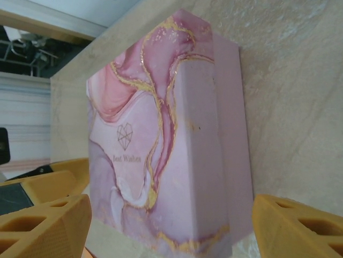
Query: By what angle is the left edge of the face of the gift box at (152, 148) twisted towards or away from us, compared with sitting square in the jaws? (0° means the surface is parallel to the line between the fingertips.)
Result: Away by 48 degrees.
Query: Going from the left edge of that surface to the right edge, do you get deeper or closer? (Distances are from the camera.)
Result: Closer.
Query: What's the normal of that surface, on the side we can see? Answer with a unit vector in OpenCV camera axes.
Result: x=-0.75, y=0.00, z=-0.66
